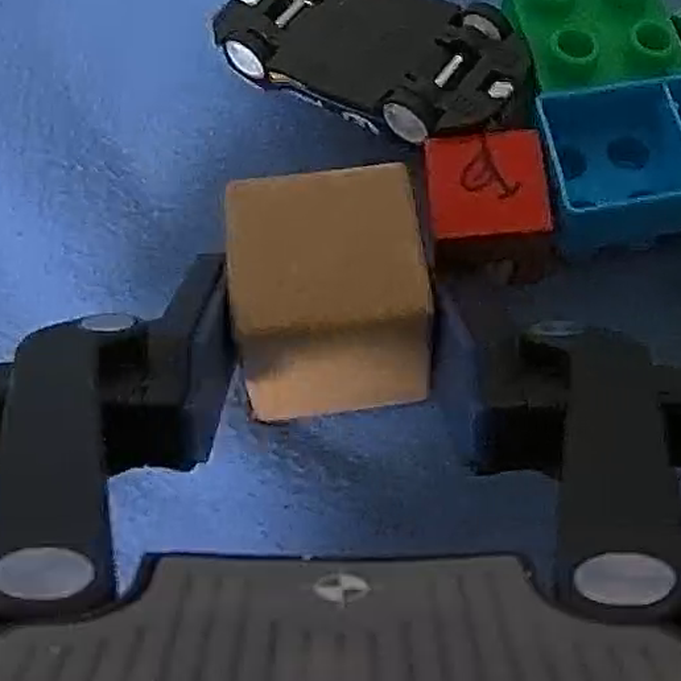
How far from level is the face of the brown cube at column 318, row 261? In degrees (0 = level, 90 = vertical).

5°

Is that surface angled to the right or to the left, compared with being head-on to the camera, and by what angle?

Left by 7°

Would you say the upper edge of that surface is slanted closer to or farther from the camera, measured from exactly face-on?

Farther

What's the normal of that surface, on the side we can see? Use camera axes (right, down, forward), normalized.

x=-0.08, y=-0.47, z=-0.88

